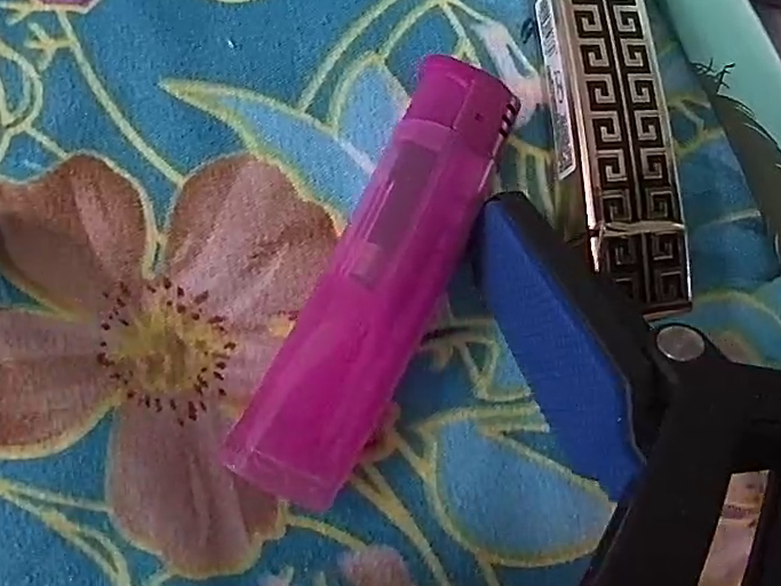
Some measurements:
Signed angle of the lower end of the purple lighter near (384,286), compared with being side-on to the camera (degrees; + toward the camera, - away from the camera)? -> 8
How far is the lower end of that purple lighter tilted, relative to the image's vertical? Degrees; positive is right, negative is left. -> -27
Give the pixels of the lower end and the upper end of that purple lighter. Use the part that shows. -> (267,491) and (481,70)
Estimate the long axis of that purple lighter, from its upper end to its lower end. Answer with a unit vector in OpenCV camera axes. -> [-0.43, 0.89, -0.12]
